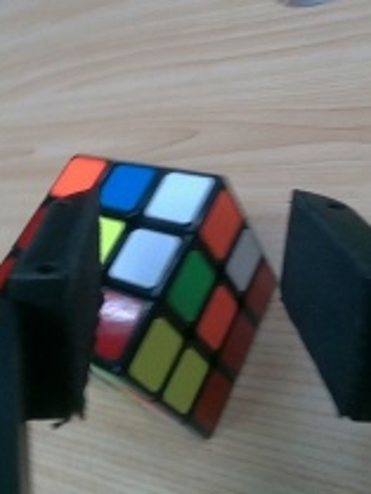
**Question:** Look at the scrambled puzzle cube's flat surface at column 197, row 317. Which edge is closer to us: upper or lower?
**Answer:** Upper.

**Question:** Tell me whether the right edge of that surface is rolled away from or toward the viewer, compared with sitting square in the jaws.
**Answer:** Away.

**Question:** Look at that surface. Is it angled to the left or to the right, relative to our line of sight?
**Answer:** Right.

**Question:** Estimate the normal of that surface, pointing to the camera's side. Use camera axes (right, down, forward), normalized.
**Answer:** [0.79, 0.20, -0.57]

